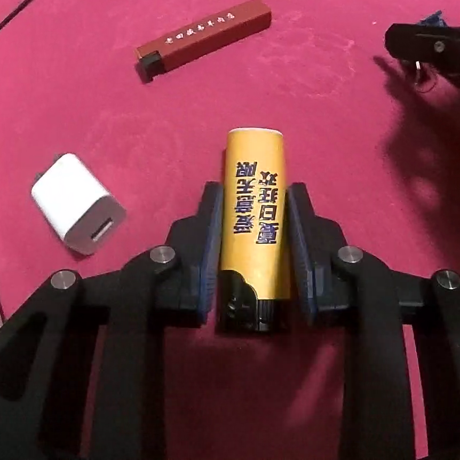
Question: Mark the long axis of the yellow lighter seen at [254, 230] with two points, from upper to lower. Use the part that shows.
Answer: [253, 127] and [255, 332]

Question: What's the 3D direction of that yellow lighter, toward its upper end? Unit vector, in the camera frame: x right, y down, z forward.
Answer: (0.01, -0.98, 0.19)

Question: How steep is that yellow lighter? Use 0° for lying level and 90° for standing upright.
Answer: 5 deg

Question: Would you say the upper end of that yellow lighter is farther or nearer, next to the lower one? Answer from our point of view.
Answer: farther

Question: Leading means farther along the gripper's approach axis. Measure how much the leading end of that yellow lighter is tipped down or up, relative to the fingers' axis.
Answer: 44 deg up

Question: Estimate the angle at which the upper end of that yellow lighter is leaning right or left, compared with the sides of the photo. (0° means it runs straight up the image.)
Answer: 1 deg left

